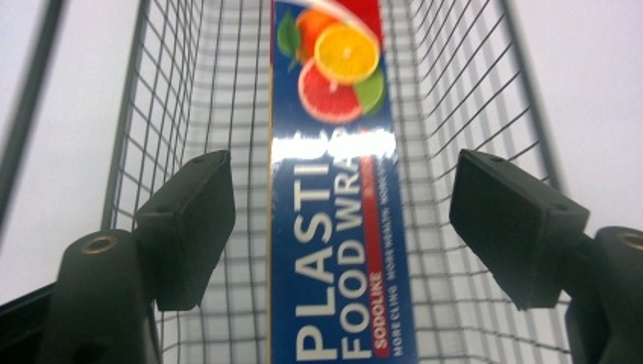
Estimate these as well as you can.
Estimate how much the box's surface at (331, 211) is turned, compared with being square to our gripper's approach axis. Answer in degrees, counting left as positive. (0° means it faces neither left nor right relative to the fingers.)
-2

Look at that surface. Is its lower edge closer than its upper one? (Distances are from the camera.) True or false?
True.

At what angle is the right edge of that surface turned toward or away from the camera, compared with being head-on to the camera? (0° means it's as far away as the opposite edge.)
Away by 3 deg.

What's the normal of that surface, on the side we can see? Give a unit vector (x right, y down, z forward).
[0.02, -0.32, -0.95]

